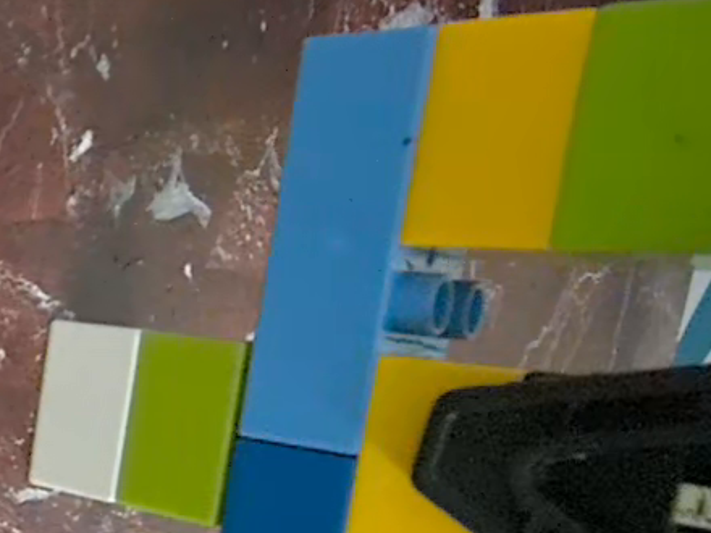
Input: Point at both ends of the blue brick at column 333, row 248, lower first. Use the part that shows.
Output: column 298, row 452 and column 370, row 29
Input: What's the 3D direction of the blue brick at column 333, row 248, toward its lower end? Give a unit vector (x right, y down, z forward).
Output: x=-0.11, y=0.99, z=-0.08
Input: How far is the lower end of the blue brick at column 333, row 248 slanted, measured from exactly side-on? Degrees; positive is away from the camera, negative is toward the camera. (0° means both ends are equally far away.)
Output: -5
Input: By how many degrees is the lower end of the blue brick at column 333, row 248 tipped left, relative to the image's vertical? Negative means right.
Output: 10
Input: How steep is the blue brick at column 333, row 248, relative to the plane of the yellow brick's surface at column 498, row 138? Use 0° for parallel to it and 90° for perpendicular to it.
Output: 4 deg
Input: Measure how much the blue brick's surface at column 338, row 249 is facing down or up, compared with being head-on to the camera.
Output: 6 deg up
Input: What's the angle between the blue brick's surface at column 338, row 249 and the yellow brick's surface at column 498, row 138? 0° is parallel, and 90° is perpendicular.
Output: 7 deg
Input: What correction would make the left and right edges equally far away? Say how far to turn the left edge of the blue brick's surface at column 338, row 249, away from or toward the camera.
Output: Turn it 7 deg toward the camera
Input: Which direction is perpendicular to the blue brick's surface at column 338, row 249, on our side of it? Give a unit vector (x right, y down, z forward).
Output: x=-0.11, y=-0.09, z=-0.99
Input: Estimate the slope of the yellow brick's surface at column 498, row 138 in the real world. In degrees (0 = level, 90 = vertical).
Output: 70 deg
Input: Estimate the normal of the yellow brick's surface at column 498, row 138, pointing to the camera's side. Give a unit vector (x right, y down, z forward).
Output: x=-0.01, y=-0.02, z=-1.00
